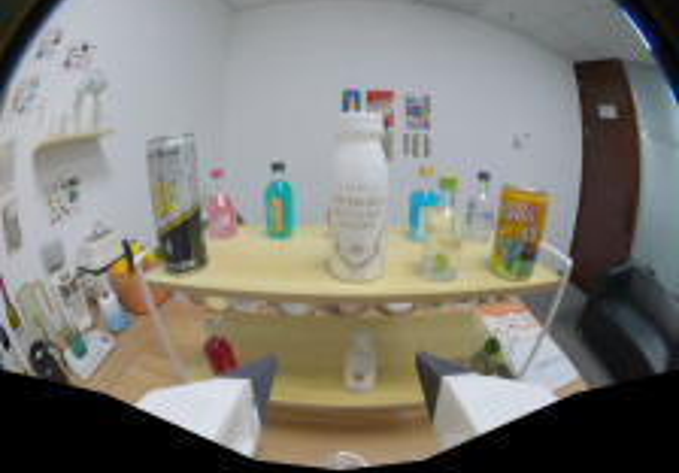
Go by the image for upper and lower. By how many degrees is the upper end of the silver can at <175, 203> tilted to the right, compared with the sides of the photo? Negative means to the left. -6
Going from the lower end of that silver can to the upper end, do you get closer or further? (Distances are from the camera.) Closer
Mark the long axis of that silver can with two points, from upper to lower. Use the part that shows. <172, 135> and <186, 270>
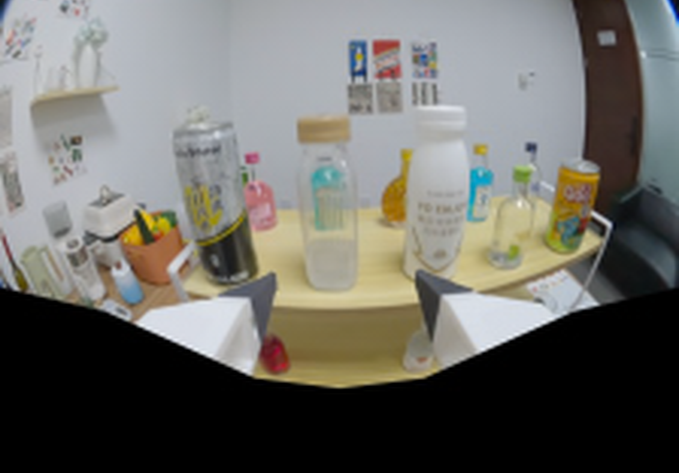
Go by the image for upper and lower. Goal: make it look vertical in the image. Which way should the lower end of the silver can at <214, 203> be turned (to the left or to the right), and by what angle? Turn it left by 14 degrees
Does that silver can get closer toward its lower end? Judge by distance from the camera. No
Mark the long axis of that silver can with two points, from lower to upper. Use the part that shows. <238, 282> and <199, 122>
